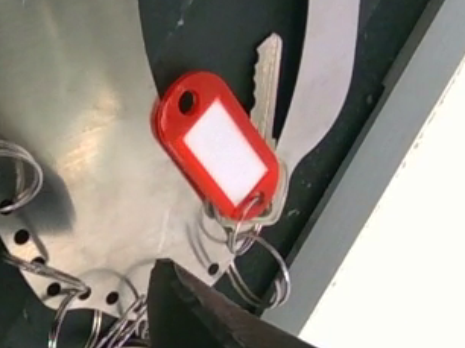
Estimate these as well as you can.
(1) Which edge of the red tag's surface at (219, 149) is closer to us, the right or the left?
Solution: Left
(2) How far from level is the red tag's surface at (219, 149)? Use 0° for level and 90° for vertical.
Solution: 1 degree
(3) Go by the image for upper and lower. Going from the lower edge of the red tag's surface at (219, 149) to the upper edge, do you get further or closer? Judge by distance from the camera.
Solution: Closer
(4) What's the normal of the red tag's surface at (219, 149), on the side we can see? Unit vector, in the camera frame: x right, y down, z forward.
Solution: (0.63, 0.28, -0.73)
